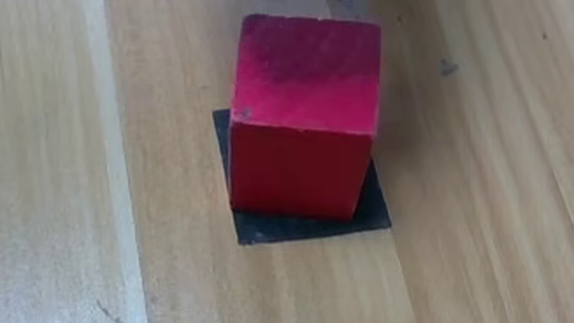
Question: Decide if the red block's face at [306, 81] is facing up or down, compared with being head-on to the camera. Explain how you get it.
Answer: Normal (right, down, forward): (0.05, -0.59, -0.80)
Result: Up.

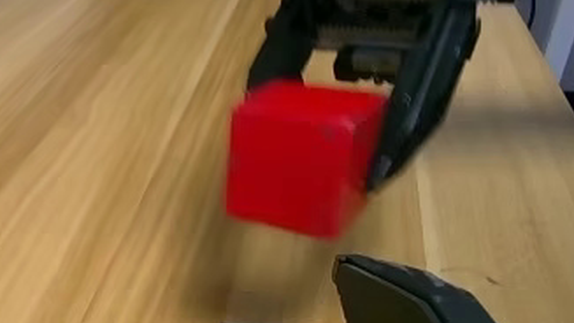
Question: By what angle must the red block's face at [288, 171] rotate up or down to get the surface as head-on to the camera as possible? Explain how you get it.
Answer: Normal (right, down, forward): (-0.34, 0.24, -0.91)
Result: Turn it up by 15°.

